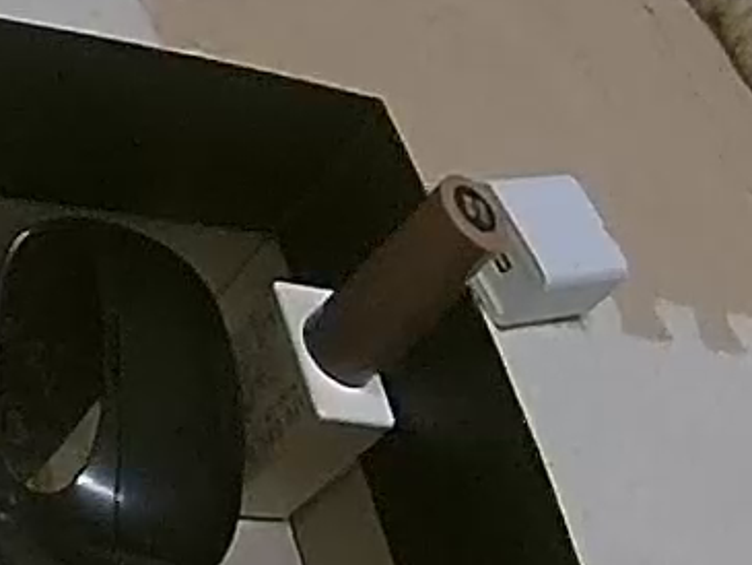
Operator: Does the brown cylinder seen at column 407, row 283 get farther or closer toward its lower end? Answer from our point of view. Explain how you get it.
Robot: Ends: lower column 322, row 370; upper column 490, row 194
Axis, upper to lower (right, down, forward): (-0.58, 0.58, 0.58)
Result: Farther
